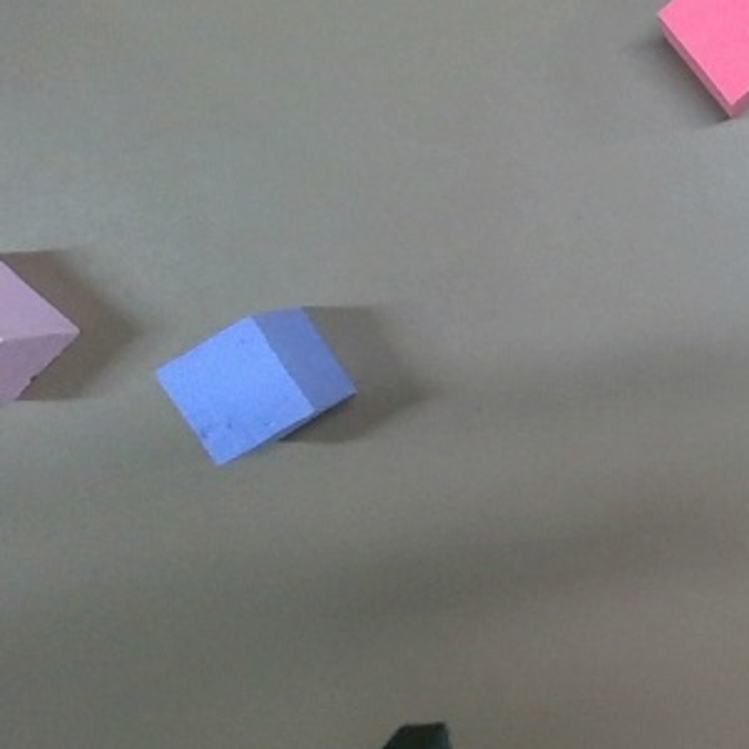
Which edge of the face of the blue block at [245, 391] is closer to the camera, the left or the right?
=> the right edge
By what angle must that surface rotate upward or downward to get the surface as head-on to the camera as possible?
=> turn it upward by 12 degrees
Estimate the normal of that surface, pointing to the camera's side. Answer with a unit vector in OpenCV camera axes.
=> x=-0.34, y=0.16, z=-0.92
